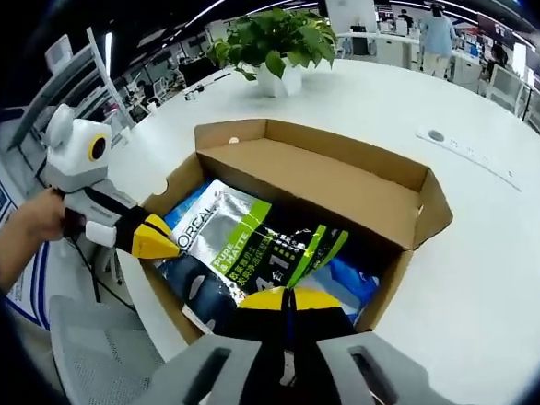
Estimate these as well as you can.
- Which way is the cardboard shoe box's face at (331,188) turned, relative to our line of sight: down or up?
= up
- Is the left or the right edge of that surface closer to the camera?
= the left edge
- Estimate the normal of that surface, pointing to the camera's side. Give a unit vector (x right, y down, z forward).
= x=0.08, y=-0.86, z=-0.50
